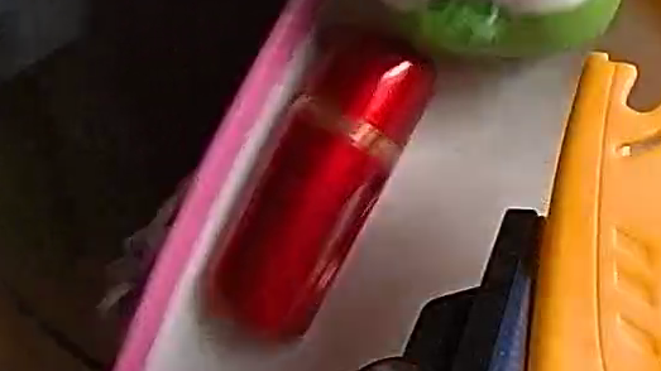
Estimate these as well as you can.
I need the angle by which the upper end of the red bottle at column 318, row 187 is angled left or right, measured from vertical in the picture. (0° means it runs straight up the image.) right by 27°
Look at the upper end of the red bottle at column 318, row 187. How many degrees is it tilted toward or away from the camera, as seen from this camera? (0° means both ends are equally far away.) away by 2°
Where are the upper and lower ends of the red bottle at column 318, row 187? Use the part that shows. column 394, row 41 and column 248, row 335
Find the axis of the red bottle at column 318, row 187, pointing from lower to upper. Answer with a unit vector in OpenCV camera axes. (0.46, -0.88, 0.05)
